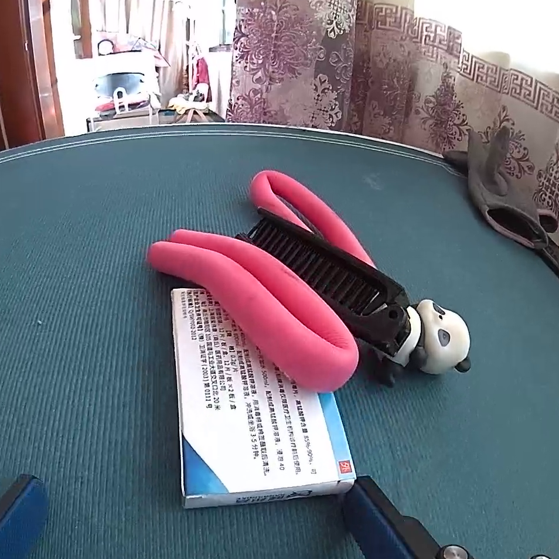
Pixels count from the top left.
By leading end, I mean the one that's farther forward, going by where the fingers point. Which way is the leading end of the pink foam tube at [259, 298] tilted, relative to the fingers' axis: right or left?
Left

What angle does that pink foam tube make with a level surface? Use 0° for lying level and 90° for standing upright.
5°

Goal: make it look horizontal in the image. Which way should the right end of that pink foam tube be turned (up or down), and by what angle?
Turn it 38° up

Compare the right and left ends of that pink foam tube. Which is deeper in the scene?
Left

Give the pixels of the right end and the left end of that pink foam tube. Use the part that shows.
[352, 375] and [162, 228]

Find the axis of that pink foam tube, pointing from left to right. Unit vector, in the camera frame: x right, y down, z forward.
[0.69, 0.49, -0.53]

